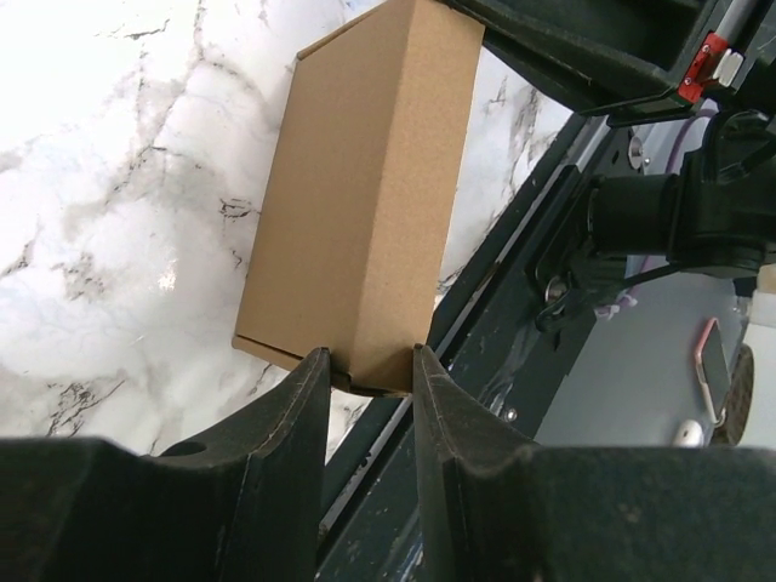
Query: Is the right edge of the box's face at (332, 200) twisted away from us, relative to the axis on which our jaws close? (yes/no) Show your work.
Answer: Normal (right, down, forward): (-0.76, -0.17, -0.63)
Line between the fingertips: (1.00, 0.00, -0.01)
Result: No.
